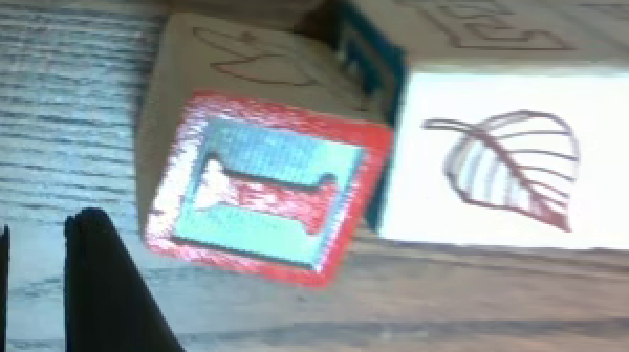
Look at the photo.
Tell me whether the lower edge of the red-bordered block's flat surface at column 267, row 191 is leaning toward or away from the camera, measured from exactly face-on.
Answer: away from the camera
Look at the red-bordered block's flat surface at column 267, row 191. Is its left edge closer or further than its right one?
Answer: closer
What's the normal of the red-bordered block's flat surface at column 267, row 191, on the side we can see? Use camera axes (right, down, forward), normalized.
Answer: [0.21, 0.54, -0.82]
